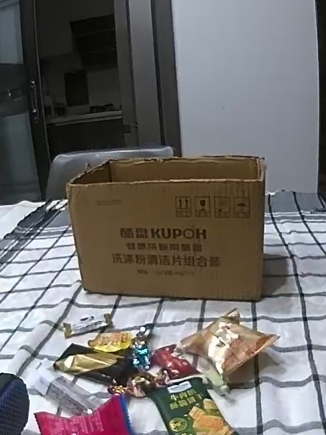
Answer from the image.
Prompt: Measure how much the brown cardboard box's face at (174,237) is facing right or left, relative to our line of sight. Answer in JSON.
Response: {"direction": "left", "degrees": 14}

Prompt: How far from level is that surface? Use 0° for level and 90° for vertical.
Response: 89°.

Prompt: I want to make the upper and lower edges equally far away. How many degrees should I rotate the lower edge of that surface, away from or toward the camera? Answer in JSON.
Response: {"turn": "toward", "degrees": 24}

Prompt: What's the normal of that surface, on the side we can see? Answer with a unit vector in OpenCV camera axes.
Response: [-0.24, 0.36, -0.90]

